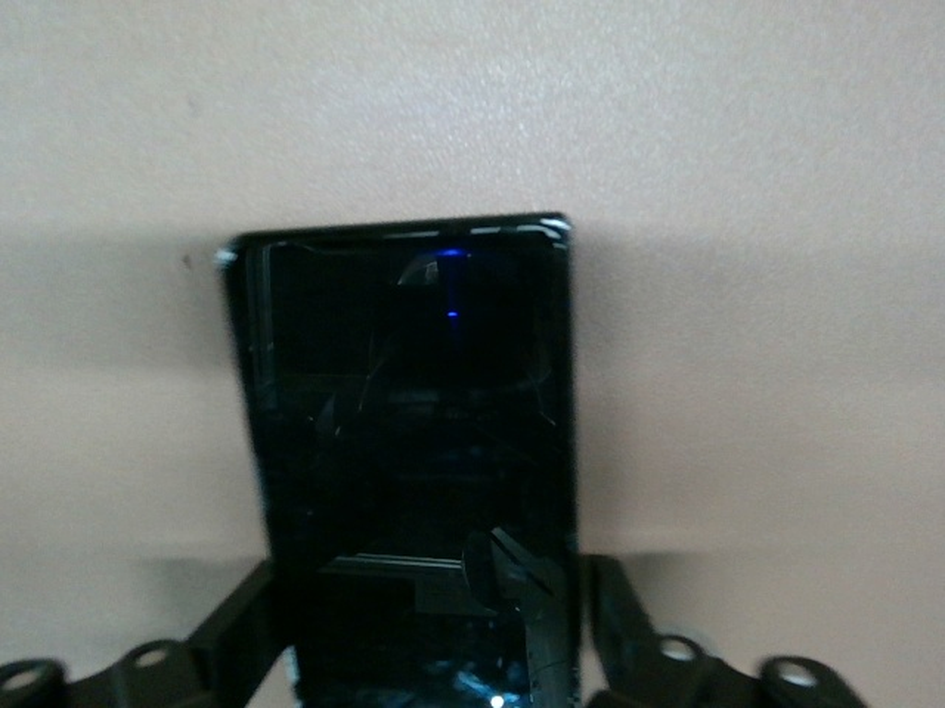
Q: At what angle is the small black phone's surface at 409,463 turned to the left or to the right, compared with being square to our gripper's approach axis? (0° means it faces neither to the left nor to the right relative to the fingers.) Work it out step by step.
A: Normal (right, down, forward): (-0.07, 0.23, -0.97)
Fingers: (0.01, -0.08, 1.00)
Result: 4 degrees left
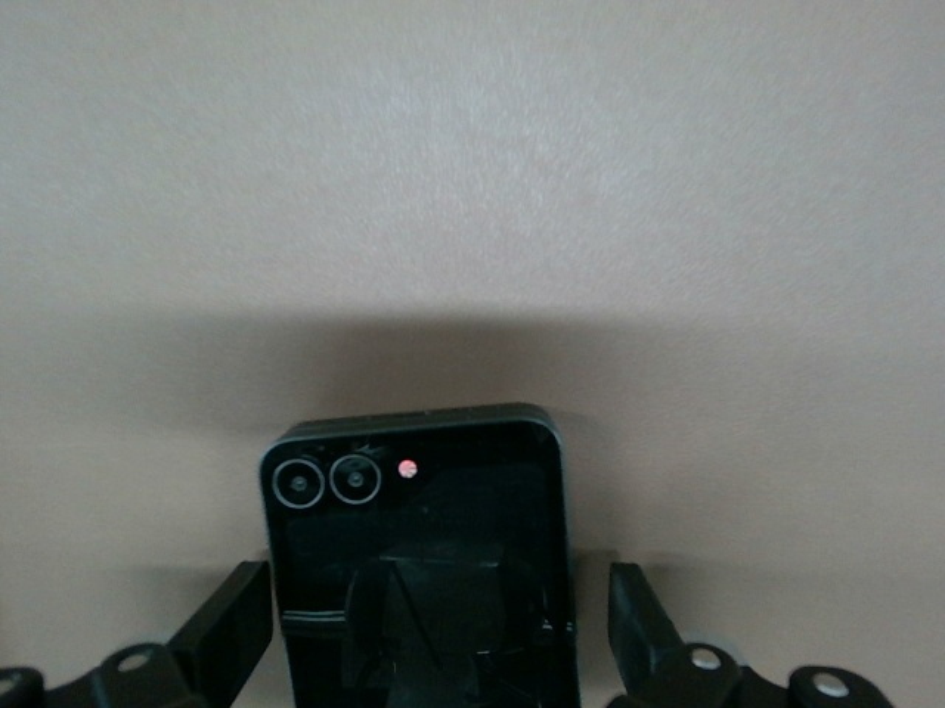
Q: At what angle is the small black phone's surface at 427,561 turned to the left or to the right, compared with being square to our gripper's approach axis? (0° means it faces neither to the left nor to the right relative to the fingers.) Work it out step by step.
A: Normal (right, down, forward): (-0.02, 0.11, -0.99)
Fingers: (0.01, -0.08, 1.00)
Result: 1 degree left
